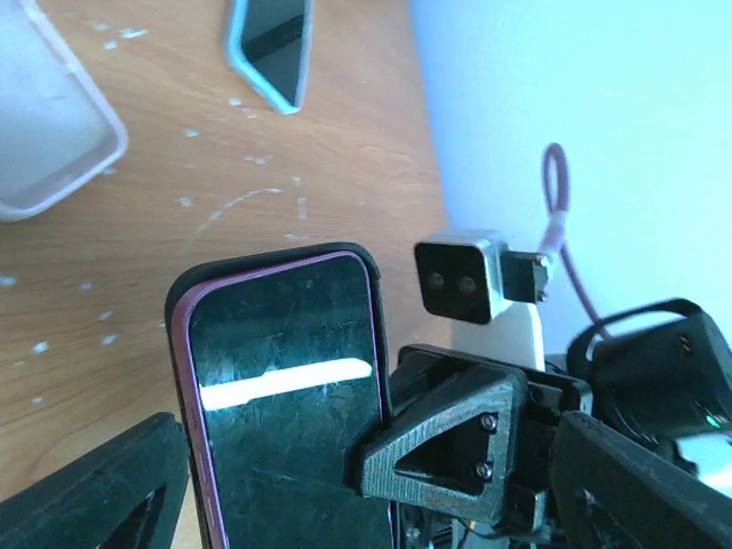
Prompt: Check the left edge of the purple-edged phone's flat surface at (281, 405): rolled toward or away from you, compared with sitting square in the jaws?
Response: Toward.

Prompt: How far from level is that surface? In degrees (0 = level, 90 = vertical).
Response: 24°.

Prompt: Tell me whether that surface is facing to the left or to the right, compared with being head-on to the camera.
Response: Right.

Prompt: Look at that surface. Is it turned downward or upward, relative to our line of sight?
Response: Down.

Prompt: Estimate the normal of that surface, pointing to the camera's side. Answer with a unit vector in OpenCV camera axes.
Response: x=0.68, y=0.09, z=-0.73

